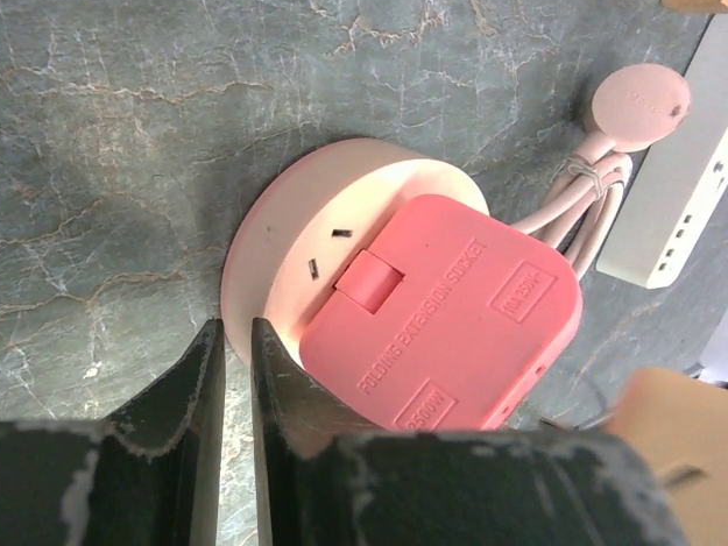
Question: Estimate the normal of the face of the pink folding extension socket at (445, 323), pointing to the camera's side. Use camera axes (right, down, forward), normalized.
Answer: [-0.21, -0.36, -0.91]

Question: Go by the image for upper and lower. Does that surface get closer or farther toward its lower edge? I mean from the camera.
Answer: Closer.

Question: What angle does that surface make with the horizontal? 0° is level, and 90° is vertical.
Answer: 74 degrees.

